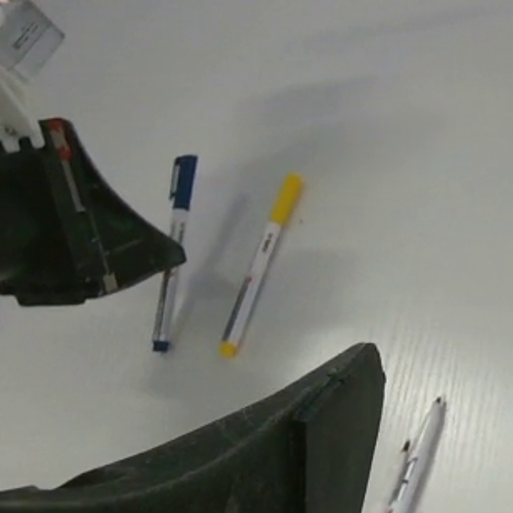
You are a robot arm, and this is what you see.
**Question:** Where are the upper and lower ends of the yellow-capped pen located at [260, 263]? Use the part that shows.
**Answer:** [296, 174] and [223, 356]

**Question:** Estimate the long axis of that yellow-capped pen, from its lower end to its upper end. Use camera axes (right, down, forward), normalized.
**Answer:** x=0.34, y=-0.88, z=0.33

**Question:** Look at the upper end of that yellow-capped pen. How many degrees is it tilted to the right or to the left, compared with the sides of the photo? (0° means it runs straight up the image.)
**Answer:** right by 22 degrees

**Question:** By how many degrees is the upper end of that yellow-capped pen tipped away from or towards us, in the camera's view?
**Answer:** away by 19 degrees

